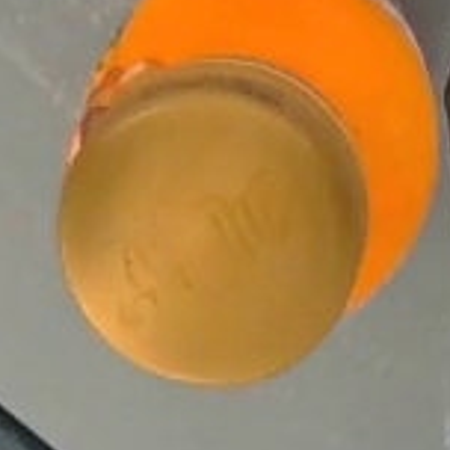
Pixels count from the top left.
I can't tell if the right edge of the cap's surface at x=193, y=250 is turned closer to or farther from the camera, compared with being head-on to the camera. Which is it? closer
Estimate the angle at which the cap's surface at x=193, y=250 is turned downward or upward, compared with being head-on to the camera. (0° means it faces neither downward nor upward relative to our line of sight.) 15 deg down
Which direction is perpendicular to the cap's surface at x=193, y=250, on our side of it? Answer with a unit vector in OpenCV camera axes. [-0.14, 0.24, -0.96]
